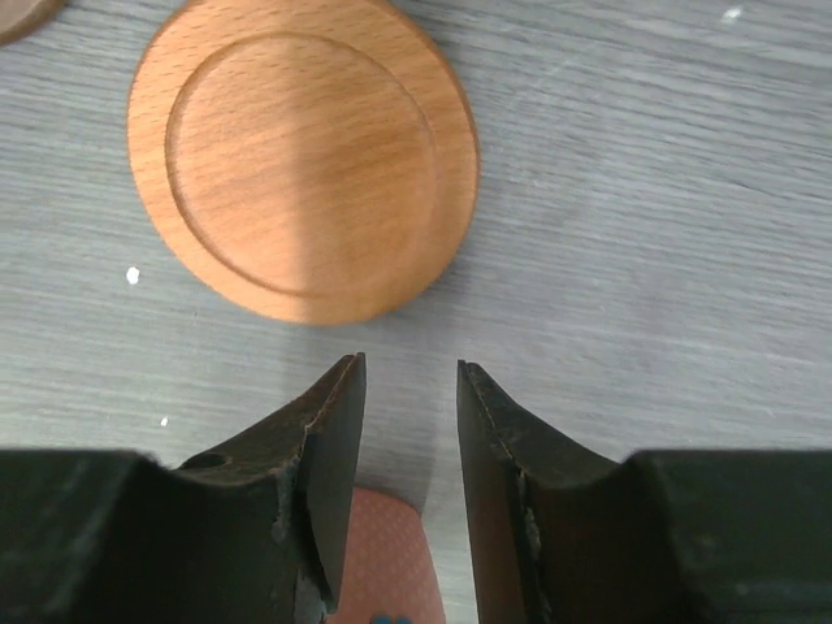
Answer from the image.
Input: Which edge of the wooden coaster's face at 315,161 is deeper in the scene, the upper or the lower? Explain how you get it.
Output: Normal (right, down, forward): (-0.01, 0.55, -0.84)
Result: the lower edge
